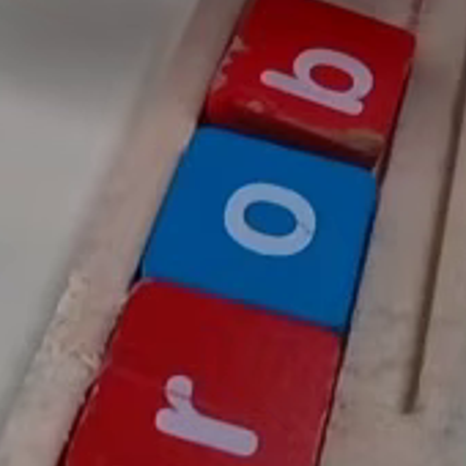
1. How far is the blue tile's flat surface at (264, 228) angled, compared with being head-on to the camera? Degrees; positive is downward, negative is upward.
-37
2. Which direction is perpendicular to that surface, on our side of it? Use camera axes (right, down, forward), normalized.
(0.13, -0.60, -0.79)
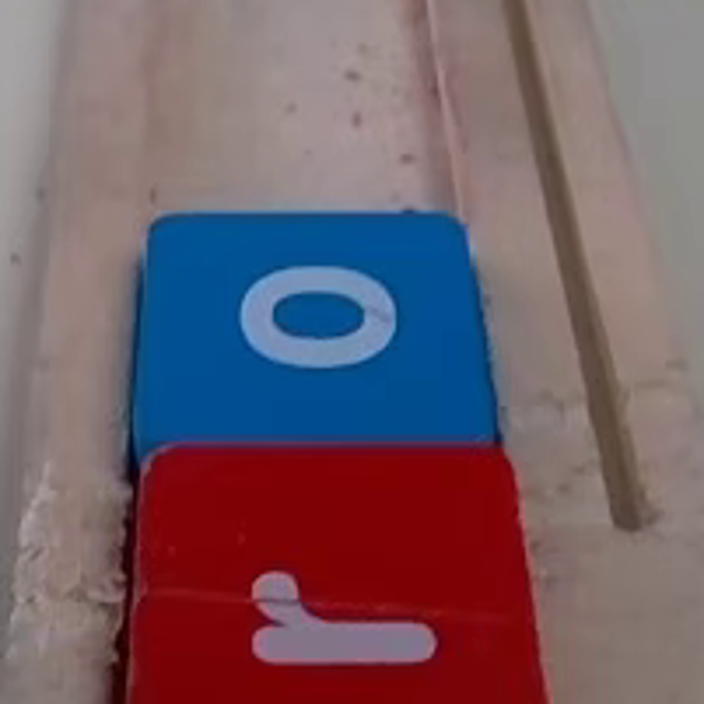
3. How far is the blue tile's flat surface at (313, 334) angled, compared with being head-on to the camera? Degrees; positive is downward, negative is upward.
-47
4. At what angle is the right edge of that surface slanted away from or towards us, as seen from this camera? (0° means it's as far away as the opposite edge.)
4° away
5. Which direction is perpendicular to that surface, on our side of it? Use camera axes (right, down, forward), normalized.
(0.07, -0.72, -0.69)
